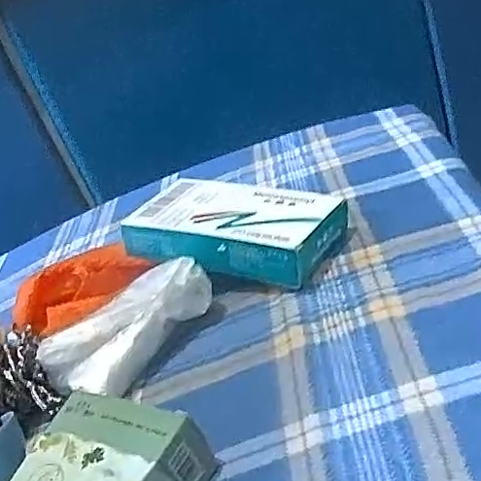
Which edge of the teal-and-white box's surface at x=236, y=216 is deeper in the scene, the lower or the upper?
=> the upper edge
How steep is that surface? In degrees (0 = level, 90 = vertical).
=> 15 deg
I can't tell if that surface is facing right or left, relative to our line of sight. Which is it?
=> left
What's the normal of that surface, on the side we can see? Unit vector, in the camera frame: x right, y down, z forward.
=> (-0.13, -0.86, -0.49)
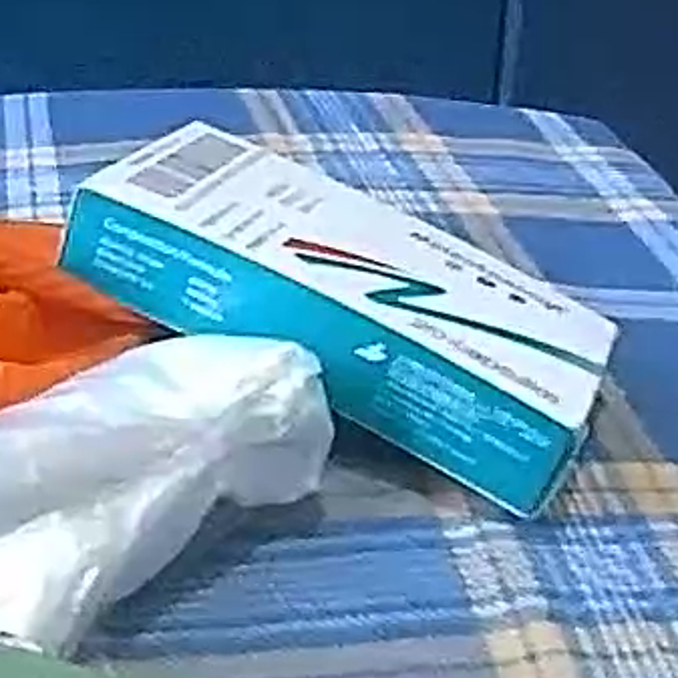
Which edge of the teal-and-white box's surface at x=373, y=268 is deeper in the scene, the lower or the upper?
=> the upper edge
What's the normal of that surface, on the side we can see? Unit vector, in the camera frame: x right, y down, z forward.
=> (0.33, -0.81, -0.48)
